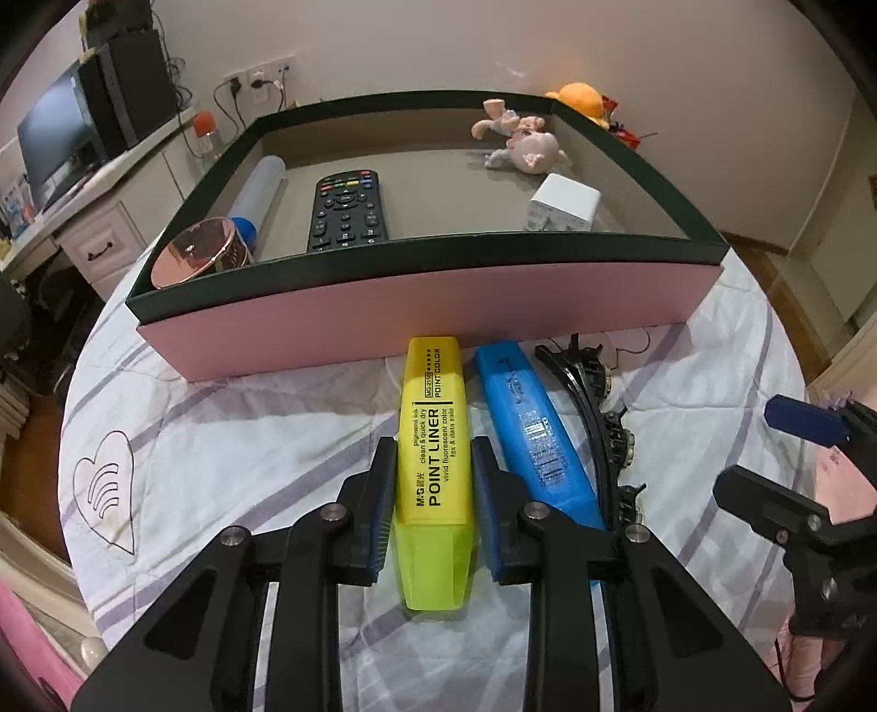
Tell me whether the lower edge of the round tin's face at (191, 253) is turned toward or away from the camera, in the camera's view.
Toward.

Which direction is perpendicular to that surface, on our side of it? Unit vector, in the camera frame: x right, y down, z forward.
x=0.02, y=-0.51, z=-0.86

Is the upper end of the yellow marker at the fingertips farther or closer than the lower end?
Farther.

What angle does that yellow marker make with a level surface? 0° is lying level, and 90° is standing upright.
0°.

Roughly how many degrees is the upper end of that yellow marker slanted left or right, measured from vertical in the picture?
Left by 1°.

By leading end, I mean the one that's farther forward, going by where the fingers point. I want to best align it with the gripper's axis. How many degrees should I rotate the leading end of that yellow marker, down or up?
Turn it down by 43°.

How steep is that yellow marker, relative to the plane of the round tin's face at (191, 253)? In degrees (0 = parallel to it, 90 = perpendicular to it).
2°.

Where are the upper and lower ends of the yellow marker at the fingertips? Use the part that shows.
(432, 336) and (436, 612)

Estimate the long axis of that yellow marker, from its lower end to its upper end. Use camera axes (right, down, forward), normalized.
x=-0.02, y=-0.85, z=0.53

